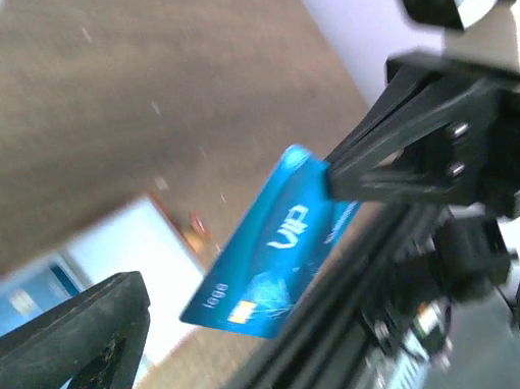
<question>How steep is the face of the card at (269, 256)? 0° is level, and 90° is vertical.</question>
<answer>53°</answer>
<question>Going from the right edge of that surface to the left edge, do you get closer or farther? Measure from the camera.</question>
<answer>Closer</answer>
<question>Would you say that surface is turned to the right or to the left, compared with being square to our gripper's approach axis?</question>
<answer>To the right</answer>
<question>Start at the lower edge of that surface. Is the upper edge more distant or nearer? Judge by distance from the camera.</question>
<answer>Nearer</answer>
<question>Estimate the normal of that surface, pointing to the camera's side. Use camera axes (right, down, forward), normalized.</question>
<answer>[0.36, 0.42, -0.83]</answer>
